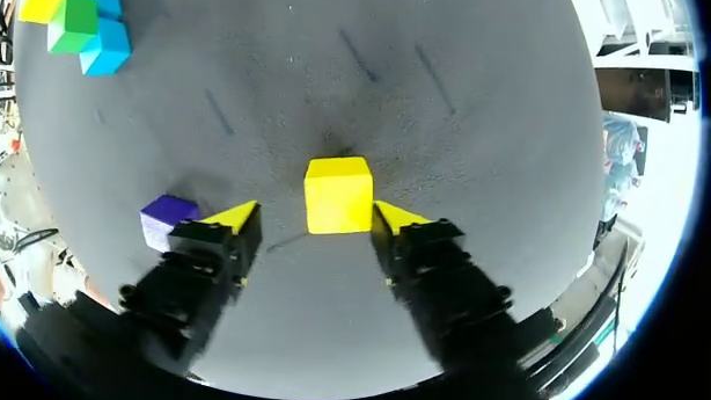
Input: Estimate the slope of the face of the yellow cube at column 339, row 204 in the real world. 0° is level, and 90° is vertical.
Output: 4°
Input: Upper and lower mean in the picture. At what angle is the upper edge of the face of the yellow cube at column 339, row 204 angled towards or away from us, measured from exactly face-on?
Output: 24° towards us
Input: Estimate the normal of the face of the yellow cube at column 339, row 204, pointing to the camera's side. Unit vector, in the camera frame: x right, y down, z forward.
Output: [0.10, 0.38, -0.92]
